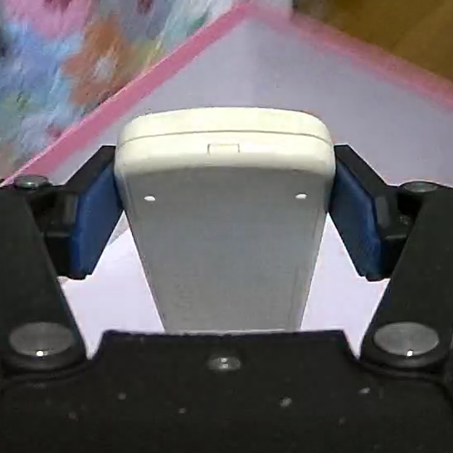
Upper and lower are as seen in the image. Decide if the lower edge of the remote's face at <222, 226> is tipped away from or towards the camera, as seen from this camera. away
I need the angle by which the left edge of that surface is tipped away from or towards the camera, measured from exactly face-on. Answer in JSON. {"direction": "away", "degrees": 1}
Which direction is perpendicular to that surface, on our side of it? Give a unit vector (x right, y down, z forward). (0.00, 0.79, -0.62)
